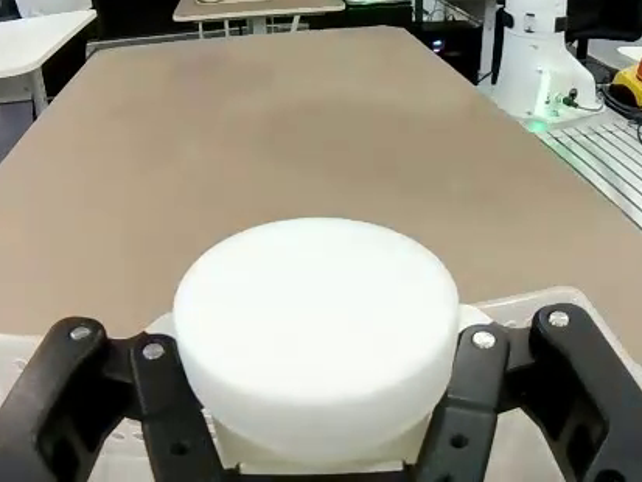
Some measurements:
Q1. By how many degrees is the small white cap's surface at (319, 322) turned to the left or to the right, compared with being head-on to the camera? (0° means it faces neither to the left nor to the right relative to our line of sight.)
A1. To the left by 4 degrees

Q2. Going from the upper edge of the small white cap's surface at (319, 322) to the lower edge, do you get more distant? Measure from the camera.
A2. No

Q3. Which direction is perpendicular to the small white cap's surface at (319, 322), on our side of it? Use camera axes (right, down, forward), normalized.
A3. [-0.04, -0.80, -0.60]

